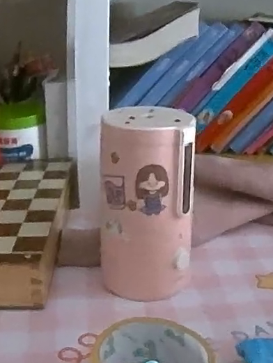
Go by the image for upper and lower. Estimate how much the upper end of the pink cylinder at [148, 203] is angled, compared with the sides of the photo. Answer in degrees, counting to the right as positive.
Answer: 0
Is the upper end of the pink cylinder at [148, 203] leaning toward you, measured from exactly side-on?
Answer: Yes.
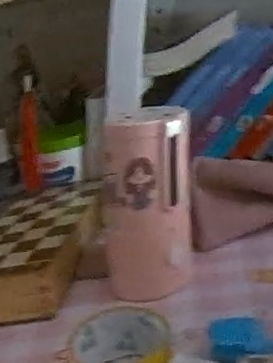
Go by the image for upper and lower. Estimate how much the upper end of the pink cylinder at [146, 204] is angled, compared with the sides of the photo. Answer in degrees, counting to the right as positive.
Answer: -2
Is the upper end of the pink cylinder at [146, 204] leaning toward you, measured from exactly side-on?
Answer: Yes.
